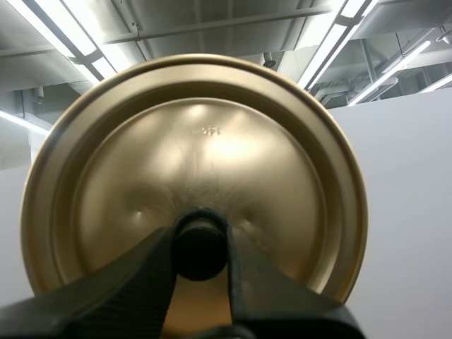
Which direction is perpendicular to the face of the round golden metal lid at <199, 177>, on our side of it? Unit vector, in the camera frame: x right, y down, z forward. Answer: [0.04, 0.03, -1.00]
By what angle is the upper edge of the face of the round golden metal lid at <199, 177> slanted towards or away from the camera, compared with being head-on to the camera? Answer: Towards by 3°.
